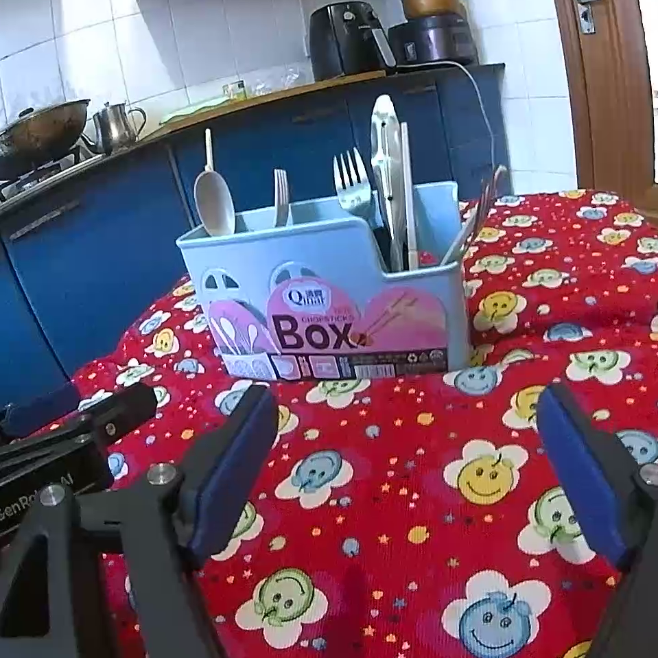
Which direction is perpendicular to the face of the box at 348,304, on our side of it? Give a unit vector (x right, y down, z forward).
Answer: (-0.23, 0.53, -0.82)
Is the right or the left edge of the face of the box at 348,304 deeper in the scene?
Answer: The left edge.
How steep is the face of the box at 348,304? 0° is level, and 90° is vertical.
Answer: 88 deg.
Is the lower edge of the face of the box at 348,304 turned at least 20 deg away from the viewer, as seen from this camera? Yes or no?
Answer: Yes.
